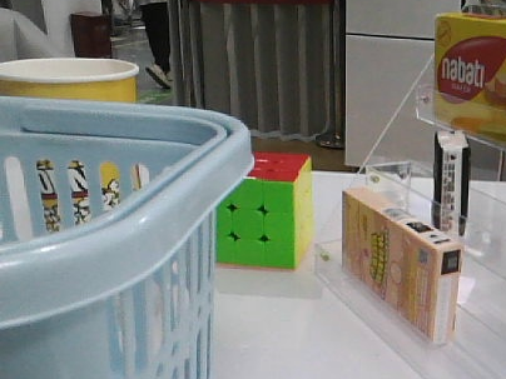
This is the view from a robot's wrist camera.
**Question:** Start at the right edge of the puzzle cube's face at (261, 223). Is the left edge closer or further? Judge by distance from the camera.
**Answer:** Further

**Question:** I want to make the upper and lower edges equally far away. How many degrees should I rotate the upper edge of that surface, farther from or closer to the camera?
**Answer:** Turn it farther from the camera by 23°

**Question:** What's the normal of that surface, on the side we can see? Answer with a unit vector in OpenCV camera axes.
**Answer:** (-0.27, 0.33, -0.91)

